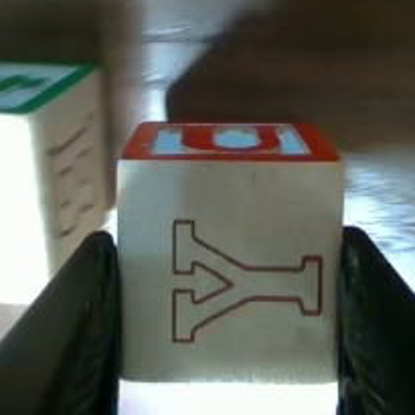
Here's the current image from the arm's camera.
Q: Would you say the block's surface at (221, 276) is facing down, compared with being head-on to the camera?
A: Yes.
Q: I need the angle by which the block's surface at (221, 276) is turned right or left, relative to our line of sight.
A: 1 degree left.
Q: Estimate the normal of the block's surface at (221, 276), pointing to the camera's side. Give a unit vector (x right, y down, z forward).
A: [-0.04, 0.22, -0.97]
